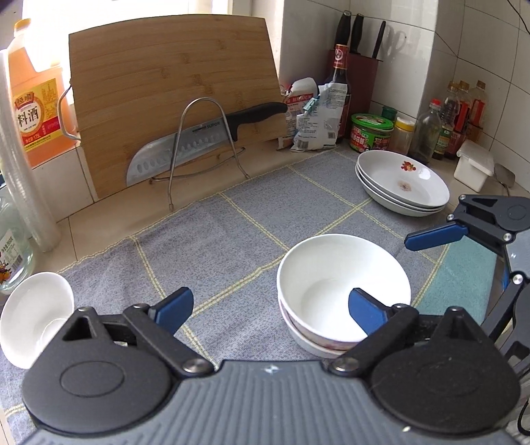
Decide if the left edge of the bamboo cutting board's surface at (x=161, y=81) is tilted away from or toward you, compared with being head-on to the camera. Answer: Toward
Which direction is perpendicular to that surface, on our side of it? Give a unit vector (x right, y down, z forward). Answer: x=0.62, y=0.18, z=-0.76
